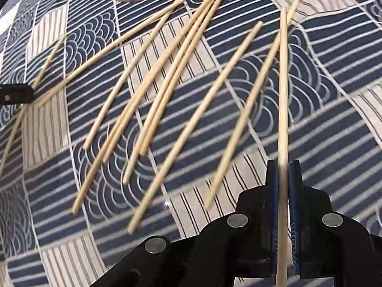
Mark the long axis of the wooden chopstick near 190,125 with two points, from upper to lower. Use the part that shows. 261,21 and 129,233
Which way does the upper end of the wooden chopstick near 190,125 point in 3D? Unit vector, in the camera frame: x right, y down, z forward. [0.53, -0.85, 0.08]
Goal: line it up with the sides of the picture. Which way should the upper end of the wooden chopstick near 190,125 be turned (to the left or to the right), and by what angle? Turn it to the left by 32 deg
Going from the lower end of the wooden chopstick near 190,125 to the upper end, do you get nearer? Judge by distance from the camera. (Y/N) N
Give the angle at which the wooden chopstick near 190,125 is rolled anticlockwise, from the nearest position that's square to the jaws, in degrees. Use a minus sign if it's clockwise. -33
